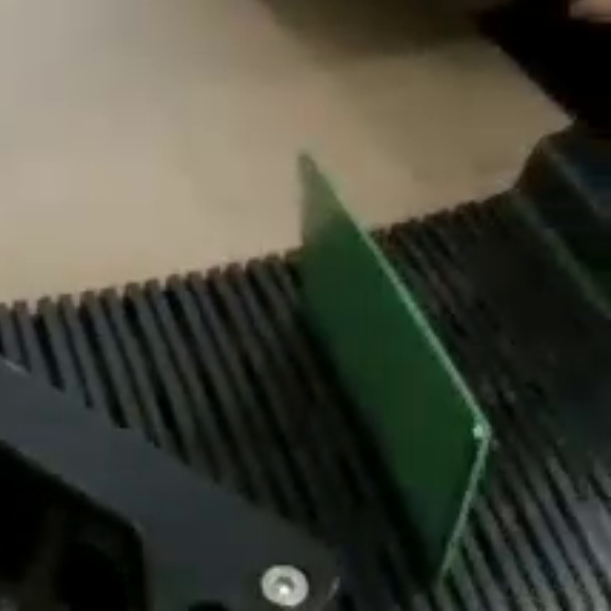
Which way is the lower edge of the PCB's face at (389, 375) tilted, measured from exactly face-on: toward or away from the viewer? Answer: Away from the viewer.
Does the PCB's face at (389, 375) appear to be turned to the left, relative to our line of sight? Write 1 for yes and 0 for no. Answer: 1
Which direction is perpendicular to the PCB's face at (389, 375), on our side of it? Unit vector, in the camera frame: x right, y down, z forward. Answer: (-0.91, 0.33, -0.25)
